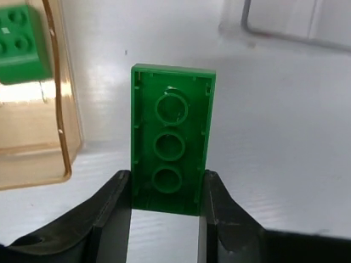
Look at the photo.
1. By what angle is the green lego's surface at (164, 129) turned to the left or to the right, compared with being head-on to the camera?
to the left by 7 degrees
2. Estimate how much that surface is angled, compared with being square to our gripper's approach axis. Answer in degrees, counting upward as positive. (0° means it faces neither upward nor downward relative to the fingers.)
32
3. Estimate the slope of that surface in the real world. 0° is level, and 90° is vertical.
13 degrees
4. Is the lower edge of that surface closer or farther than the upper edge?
farther
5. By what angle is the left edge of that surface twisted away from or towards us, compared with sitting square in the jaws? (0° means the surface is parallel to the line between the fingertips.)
away from us by 6 degrees
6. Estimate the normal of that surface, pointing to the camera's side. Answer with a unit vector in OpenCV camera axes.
(-0.09, 0.28, -0.95)
